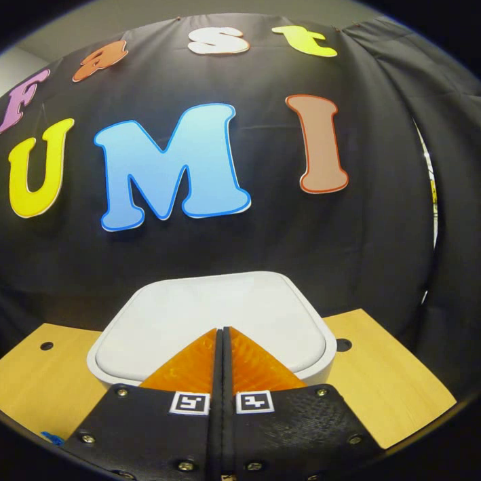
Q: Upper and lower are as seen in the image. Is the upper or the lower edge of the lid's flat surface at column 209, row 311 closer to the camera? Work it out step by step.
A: Normal (right, down, forward): x=-0.06, y=-0.98, z=-0.21
Result: The lower edge
